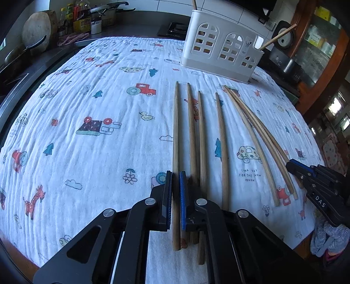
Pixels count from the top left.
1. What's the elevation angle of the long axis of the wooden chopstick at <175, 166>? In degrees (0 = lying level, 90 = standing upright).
0°
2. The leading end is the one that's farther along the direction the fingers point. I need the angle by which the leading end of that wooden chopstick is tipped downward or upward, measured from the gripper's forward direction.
40° up
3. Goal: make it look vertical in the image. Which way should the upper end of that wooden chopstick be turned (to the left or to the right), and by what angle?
0°
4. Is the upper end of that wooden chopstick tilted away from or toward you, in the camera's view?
Away
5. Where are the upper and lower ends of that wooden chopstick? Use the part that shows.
<176, 81> and <175, 250>
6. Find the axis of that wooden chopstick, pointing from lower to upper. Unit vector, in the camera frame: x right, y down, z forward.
(0.01, -0.83, 0.56)
